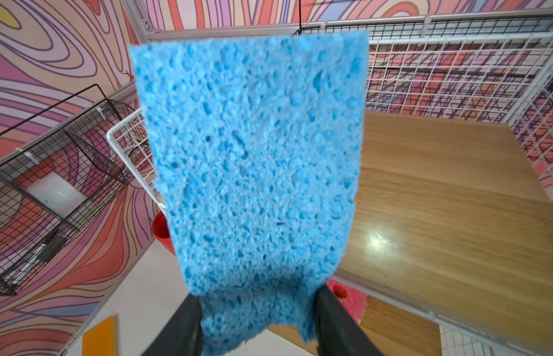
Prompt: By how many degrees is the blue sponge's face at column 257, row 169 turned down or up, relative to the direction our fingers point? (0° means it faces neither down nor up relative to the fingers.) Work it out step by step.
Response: Normal (right, down, forward): x=0.18, y=0.33, z=-0.93
Fingers: x=-0.10, y=-0.45, z=0.89
Result: 8° up

